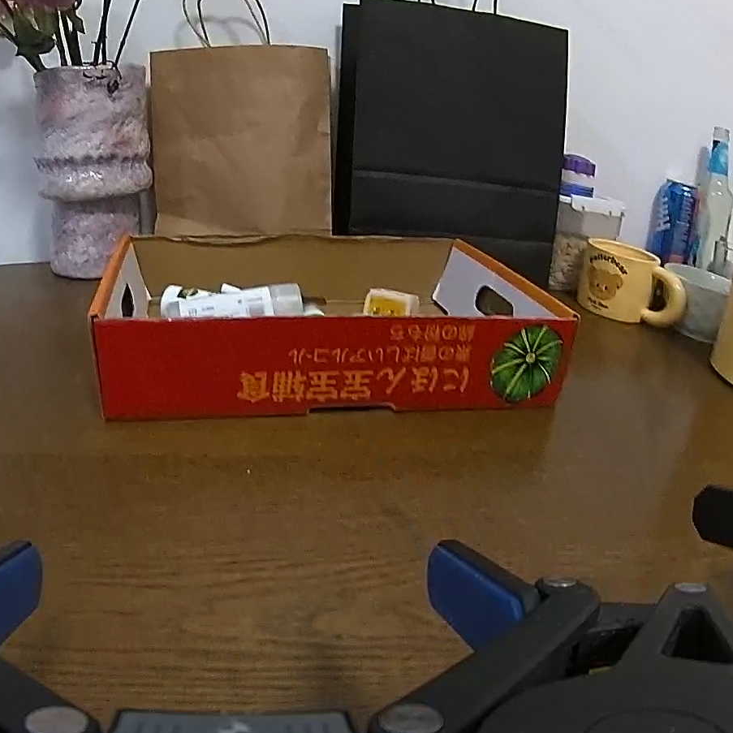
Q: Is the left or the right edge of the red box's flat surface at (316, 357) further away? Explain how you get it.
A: Normal (right, down, forward): [0.26, 0.47, -0.84]
Result: The right edge.
